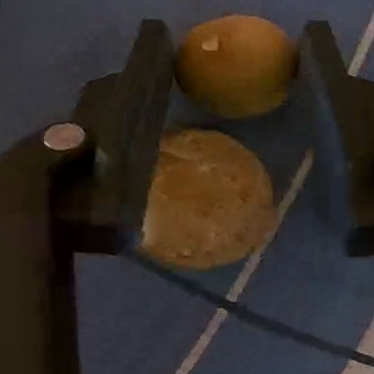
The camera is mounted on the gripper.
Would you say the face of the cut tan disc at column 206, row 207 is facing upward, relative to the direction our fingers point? Yep.
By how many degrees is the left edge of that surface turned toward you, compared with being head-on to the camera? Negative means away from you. -2
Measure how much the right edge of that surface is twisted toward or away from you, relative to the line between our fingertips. Away from me by 1°.
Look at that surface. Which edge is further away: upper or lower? The lower edge.
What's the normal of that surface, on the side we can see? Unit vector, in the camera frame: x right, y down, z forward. (-0.06, 0.15, -0.99)
